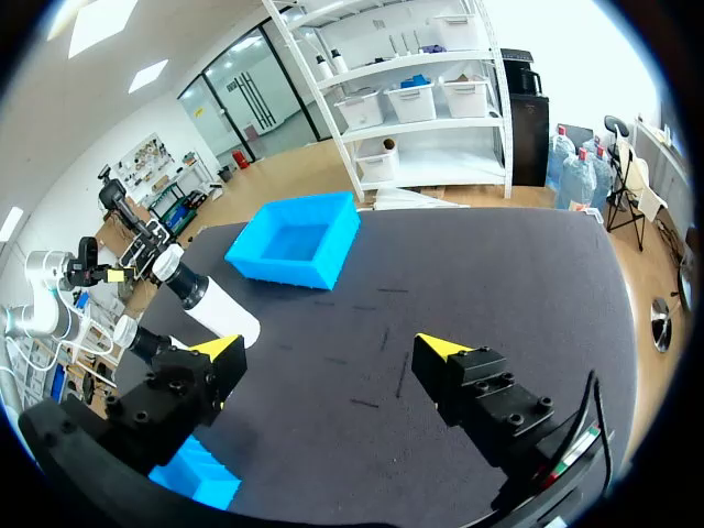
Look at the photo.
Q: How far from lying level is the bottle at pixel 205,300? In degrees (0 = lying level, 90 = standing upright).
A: 84 deg.
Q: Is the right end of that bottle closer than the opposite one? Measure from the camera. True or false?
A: False.
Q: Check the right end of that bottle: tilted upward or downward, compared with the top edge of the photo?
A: Downward.
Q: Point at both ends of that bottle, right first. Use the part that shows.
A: 257,338 and 157,258
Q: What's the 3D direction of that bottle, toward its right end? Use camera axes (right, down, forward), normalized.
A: [0.41, 0.63, 0.66]
